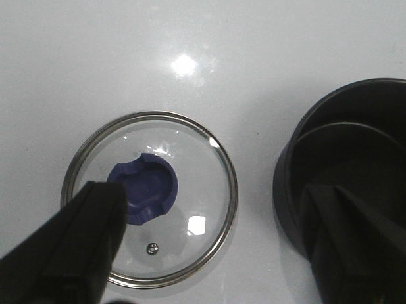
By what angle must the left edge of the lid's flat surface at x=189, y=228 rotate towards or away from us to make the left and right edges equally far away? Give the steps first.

Normal (right, down, forward): x=-0.03, y=-0.22, z=-0.97
Result: turn it towards us by 4°

